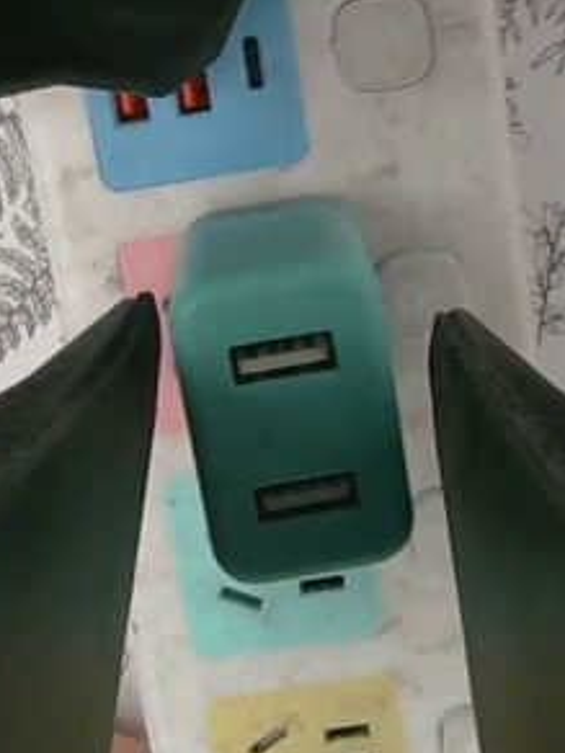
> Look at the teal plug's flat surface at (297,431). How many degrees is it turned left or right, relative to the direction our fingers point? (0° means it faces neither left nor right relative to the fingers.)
Right by 3 degrees.
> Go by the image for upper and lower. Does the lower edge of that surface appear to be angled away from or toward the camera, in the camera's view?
Away.
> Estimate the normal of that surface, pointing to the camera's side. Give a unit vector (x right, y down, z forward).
(0.01, 0.31, -0.95)
